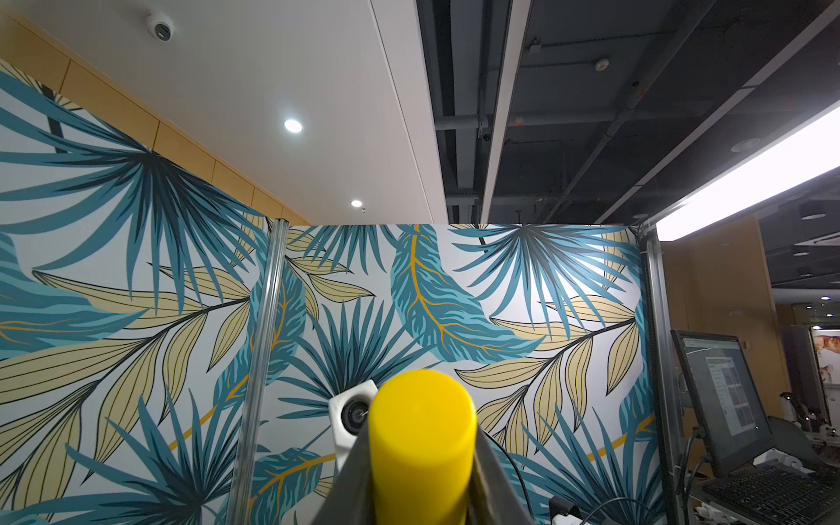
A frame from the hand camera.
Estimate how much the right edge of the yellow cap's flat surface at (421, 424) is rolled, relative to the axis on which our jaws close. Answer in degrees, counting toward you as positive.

-4

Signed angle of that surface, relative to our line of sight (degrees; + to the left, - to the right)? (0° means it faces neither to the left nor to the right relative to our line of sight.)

-5

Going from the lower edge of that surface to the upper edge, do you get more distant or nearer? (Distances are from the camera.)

more distant

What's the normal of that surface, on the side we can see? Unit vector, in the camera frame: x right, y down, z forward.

x=0.06, y=-0.83, z=-0.55

